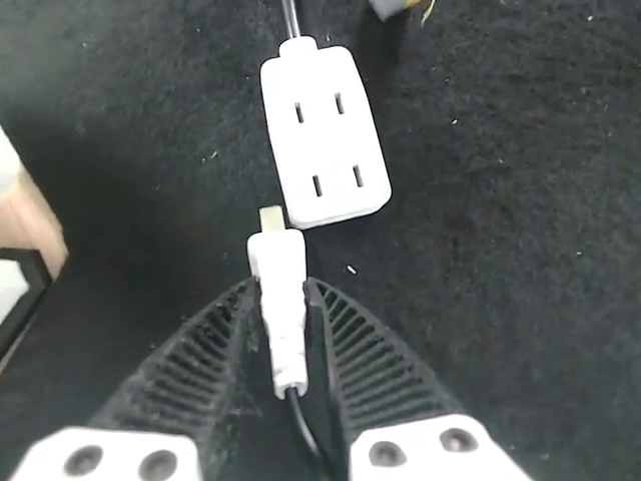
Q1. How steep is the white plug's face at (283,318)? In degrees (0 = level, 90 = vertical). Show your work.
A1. Normal (right, down, forward): (0.21, -0.42, -0.88)
Up: (0.06, -0.05, -1.00)
Result: 24°

